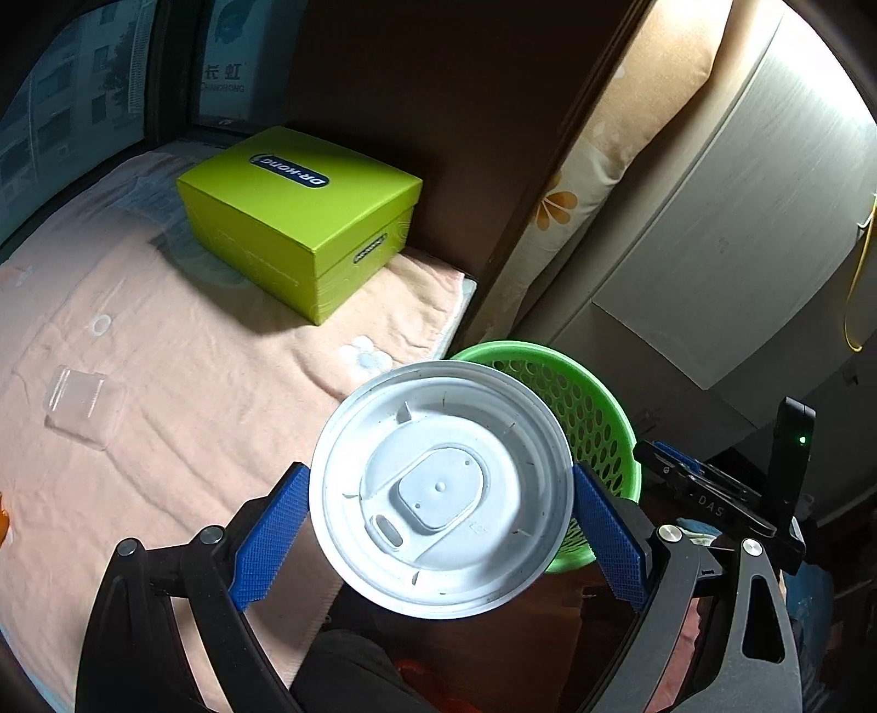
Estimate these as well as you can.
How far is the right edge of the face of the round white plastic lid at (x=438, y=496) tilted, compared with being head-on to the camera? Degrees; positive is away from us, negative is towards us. 2
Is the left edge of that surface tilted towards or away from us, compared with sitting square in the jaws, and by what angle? Towards by 1 deg
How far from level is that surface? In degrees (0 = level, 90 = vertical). 17 deg
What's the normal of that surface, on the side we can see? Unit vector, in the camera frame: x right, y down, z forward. (0.04, -0.48, -0.87)
